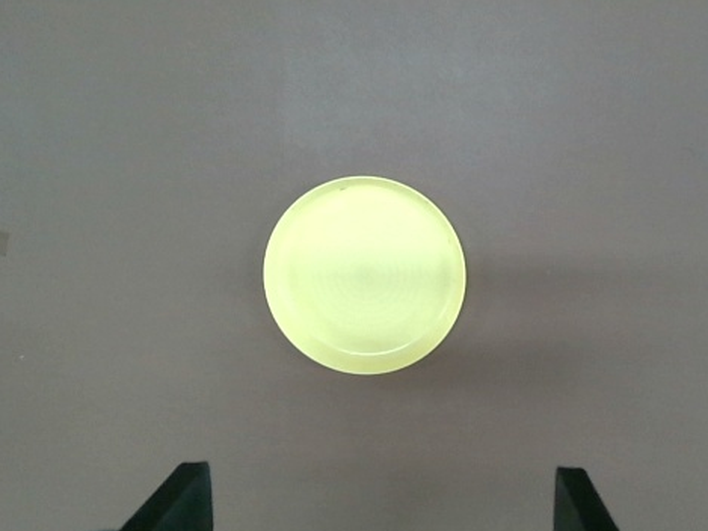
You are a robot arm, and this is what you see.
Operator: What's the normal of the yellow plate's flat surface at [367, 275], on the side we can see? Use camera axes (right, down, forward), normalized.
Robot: x=-0.14, y=0.16, z=-0.98
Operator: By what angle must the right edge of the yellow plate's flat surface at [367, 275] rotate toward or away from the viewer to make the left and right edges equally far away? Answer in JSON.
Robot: {"turn": "away", "degrees": 7}
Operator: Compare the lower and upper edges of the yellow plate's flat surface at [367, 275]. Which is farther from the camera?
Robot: the lower edge
